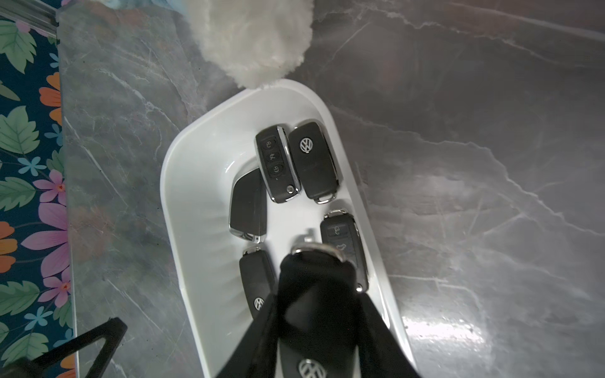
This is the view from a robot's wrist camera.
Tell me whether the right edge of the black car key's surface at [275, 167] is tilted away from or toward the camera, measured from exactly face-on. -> toward the camera
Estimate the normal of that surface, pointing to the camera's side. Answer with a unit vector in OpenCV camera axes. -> x=-0.17, y=0.01, z=-0.98
